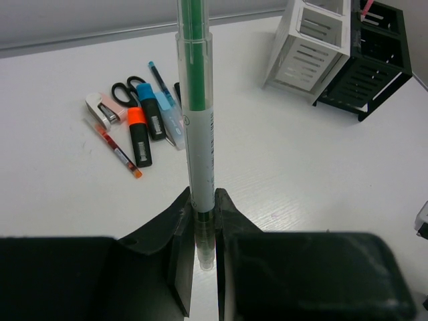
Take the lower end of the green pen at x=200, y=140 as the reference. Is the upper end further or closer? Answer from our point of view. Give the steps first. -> Ends: upper x=192, y=0; lower x=207, y=269
Axis, lower to upper (right, down, forward): x=-0.01, y=-0.78, z=-0.62
Result: Closer
